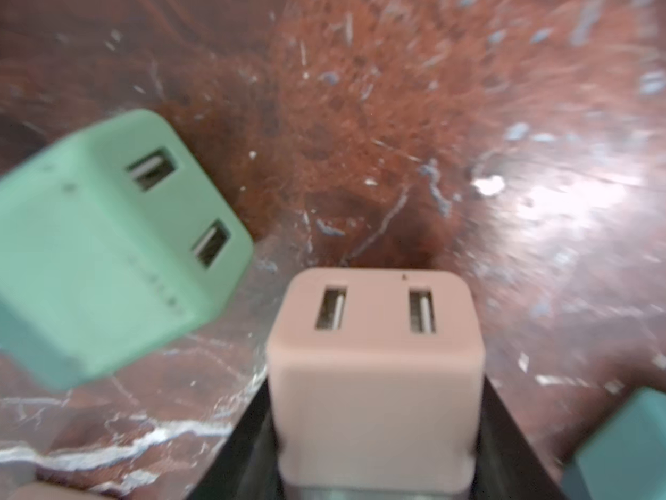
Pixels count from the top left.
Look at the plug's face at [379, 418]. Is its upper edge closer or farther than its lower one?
Closer.

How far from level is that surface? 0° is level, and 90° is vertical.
8°.

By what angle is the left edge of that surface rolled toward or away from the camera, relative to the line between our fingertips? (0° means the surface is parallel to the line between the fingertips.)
2° away from the camera.

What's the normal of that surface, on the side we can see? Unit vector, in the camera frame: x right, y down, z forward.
x=-0.15, y=0.45, z=-0.88

